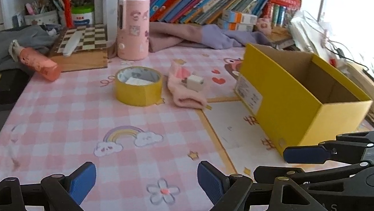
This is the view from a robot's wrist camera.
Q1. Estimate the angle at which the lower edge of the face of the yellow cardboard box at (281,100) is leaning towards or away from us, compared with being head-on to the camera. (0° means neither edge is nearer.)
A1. 2 deg away from us

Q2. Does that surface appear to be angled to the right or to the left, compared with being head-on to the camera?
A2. to the left

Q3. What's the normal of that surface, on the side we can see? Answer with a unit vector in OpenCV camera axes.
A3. (-0.94, 0.04, -0.32)

